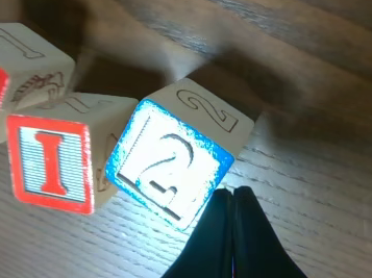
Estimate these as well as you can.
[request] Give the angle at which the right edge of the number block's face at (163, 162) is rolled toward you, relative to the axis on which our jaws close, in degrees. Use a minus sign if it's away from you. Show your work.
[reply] Normal (right, down, forward): x=-0.33, y=0.32, z=-0.89
Line between the fingertips: x=0.99, y=0.02, z=-0.13
Result: 12
